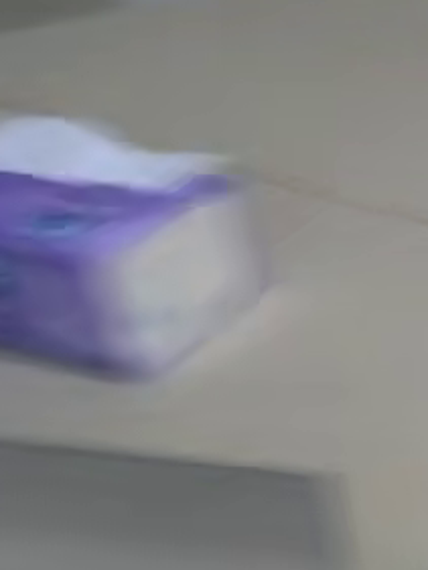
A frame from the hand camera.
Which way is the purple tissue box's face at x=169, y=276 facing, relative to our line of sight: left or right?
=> Right
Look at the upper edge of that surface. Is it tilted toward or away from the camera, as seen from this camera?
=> Toward
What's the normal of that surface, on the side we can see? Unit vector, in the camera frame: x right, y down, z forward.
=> (0.83, 0.17, -0.53)
